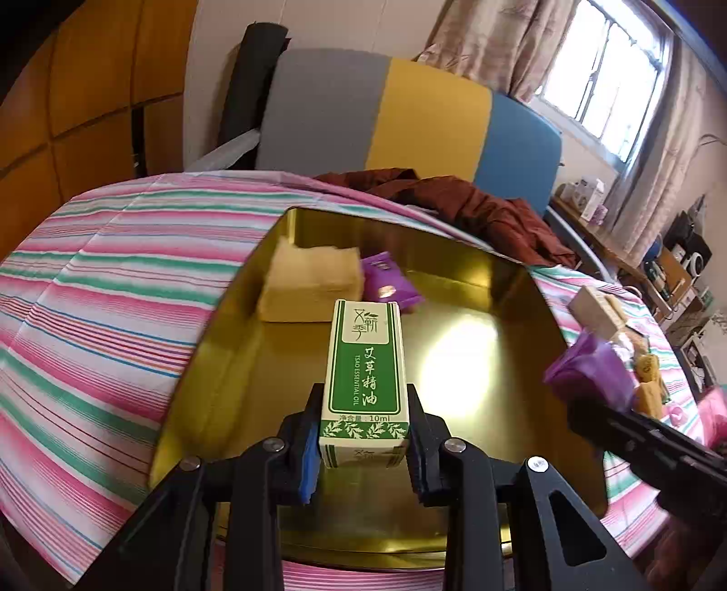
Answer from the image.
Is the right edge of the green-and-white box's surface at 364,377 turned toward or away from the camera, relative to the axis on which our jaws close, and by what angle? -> 1 deg away from the camera
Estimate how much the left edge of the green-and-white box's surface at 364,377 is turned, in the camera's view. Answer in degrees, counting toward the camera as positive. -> 2
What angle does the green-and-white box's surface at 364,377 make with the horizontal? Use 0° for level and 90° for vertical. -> 9 deg
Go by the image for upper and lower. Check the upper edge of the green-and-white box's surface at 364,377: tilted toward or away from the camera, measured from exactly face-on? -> away from the camera
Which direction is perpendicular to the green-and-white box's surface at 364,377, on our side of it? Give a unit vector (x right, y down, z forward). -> (0.03, -0.75, -0.66)
